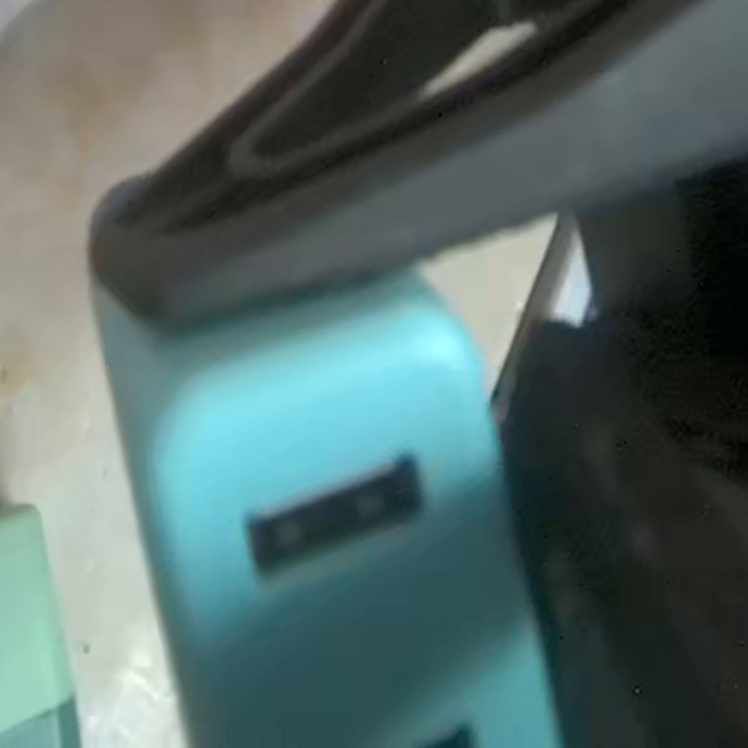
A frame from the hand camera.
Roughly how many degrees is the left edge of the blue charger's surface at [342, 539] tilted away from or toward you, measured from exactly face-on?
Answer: Toward by 17°
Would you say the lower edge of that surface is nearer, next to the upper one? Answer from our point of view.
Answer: No
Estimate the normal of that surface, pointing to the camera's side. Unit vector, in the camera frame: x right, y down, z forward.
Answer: [0.29, 0.41, -0.86]
